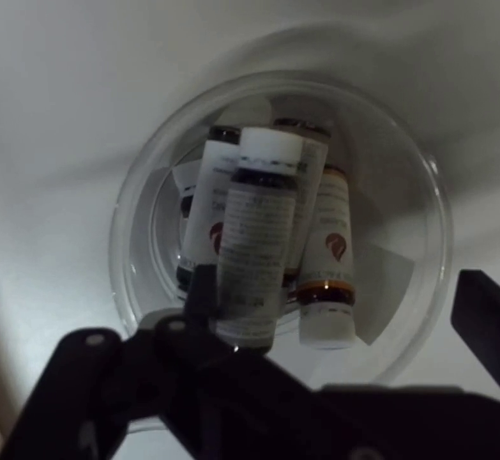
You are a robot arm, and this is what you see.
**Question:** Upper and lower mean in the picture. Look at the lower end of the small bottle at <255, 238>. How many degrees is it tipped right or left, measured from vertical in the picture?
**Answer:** 9 degrees left.

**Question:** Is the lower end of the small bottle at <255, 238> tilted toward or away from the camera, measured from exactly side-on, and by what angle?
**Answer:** 4 degrees away from the camera.

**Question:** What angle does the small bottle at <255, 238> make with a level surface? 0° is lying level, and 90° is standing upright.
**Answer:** 2 degrees.

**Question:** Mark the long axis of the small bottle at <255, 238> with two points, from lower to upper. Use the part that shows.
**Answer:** <238, 349> and <272, 129>

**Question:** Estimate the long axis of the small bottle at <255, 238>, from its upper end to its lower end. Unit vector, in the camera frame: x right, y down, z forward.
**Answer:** [-0.15, 0.99, 0.04]

